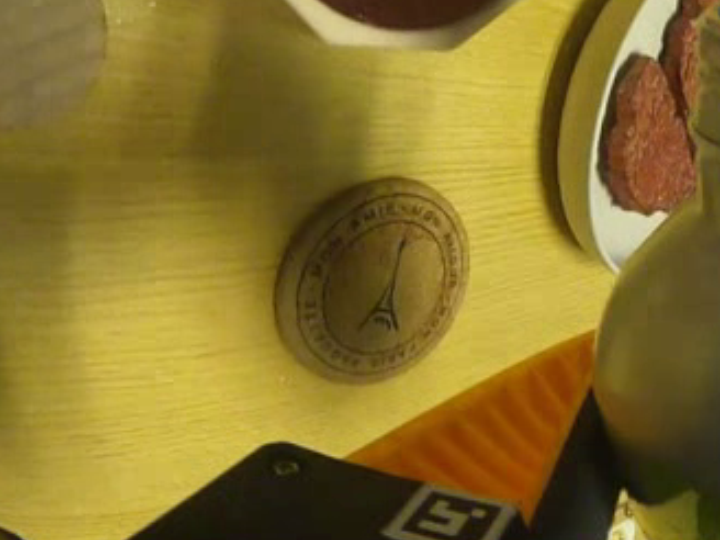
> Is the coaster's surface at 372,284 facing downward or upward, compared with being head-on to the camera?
down
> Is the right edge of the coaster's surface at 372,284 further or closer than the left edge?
further
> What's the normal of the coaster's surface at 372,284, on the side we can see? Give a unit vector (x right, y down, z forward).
(0.61, 0.32, -0.73)
